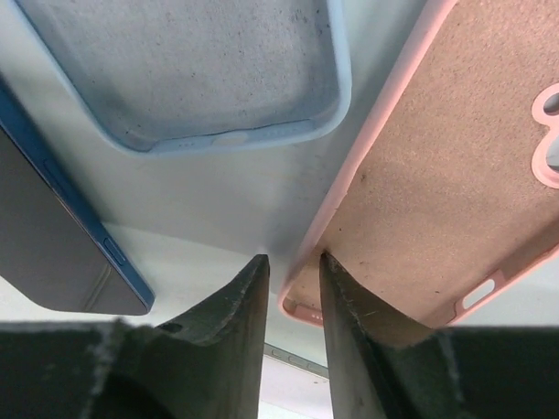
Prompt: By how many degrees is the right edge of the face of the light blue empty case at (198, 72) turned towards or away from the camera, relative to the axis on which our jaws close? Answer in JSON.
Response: {"direction": "towards", "degrees": 7}

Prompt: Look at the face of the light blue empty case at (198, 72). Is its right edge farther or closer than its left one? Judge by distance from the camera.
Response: closer

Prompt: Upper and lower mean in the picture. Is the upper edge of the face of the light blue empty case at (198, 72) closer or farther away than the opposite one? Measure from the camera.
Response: closer

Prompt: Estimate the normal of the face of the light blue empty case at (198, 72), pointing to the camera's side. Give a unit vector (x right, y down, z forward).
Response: [-0.16, 0.65, -0.74]

